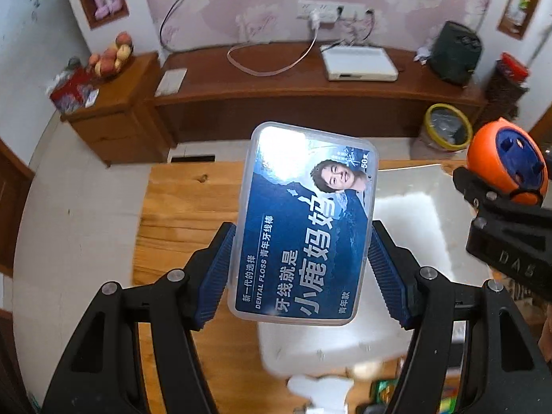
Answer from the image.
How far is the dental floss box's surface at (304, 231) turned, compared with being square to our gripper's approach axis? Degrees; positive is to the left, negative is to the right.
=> -7
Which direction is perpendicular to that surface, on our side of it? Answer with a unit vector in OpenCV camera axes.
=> x=0.03, y=0.00, z=-1.00
